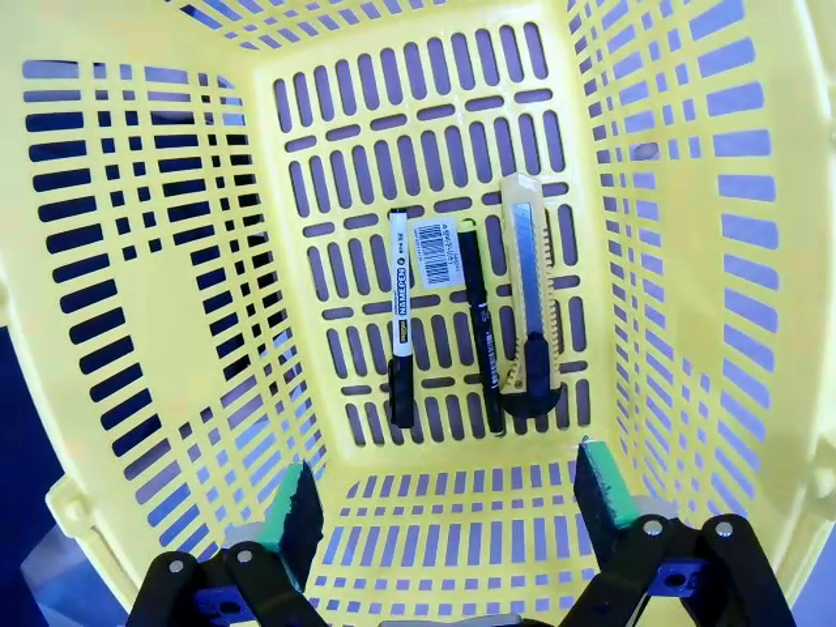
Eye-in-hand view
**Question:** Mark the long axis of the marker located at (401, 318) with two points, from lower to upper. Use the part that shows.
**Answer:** (403, 427) and (399, 208)

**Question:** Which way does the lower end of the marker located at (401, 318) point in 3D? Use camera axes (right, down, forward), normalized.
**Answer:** [0.01, 0.98, 0.21]

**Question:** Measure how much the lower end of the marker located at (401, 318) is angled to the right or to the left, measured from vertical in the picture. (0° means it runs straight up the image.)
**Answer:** 1° right.

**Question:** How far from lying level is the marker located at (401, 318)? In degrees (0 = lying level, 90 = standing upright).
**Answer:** 4°.

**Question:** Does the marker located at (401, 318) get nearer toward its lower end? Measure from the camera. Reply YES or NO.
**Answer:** NO

